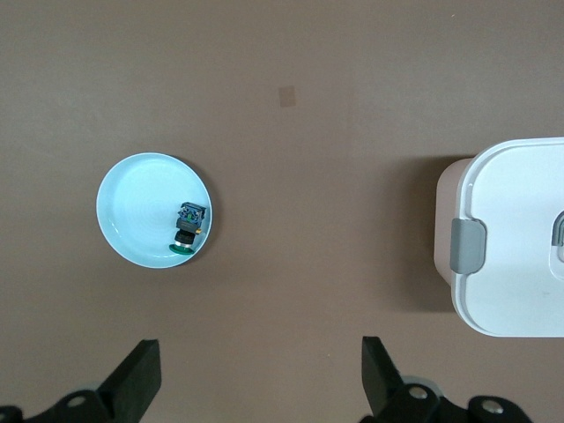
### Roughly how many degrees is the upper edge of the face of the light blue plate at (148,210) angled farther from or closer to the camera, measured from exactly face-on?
10 degrees closer

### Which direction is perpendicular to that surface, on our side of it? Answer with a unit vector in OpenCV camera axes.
[-0.05, 0.16, -0.99]

